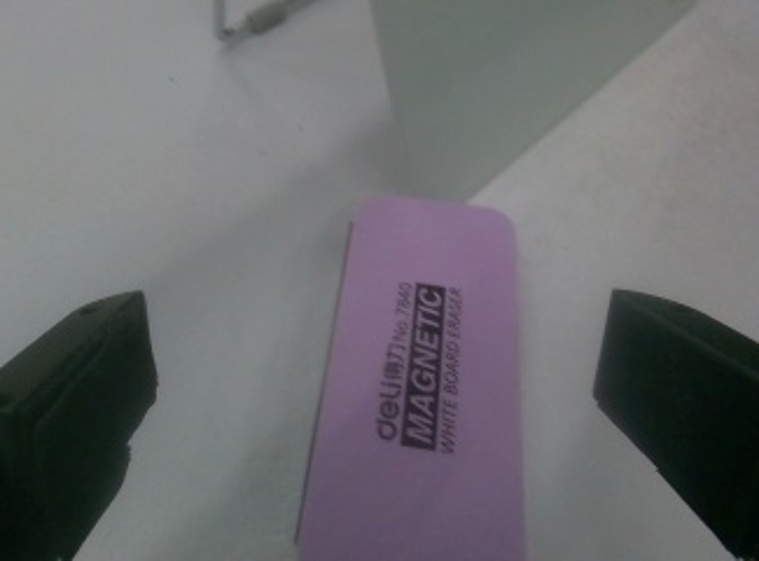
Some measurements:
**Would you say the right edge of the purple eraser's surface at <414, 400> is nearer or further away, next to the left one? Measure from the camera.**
Further away.

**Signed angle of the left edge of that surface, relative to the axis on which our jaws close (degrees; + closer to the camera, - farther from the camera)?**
0

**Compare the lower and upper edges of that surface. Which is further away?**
The upper edge.

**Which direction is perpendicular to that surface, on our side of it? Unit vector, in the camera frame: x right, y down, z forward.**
x=0.10, y=-0.49, z=-0.87

